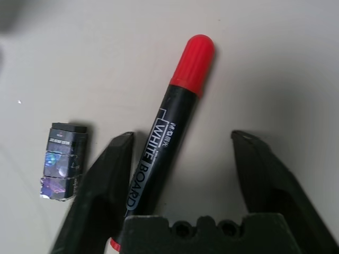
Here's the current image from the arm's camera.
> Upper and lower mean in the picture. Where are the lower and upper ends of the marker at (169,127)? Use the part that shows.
(134,220) and (203,35)
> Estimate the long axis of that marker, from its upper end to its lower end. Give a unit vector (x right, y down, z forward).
x=-0.35, y=0.94, z=-0.04
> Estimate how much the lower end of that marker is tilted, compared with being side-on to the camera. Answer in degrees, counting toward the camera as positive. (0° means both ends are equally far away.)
2
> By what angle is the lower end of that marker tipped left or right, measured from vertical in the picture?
Left by 20°.
